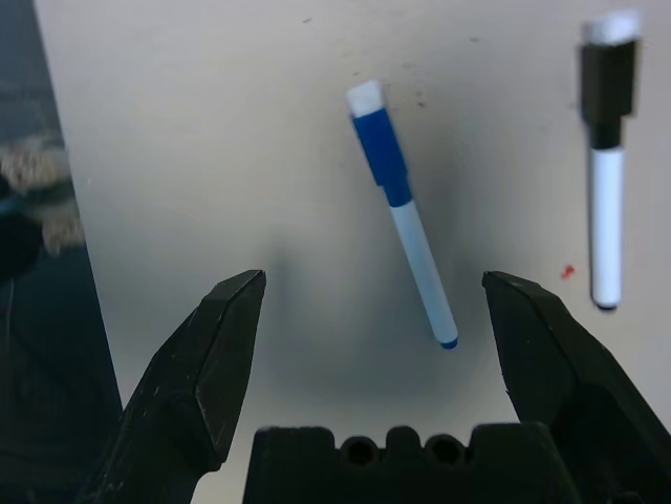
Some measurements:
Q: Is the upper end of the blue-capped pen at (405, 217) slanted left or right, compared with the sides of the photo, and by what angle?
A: 19 degrees left
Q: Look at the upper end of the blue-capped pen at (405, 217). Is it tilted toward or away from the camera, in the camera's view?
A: toward
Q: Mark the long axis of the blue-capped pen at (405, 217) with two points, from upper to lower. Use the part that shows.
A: (359, 85) and (451, 348)
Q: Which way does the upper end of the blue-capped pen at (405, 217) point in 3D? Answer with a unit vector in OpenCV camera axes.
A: [-0.37, -0.82, -0.44]
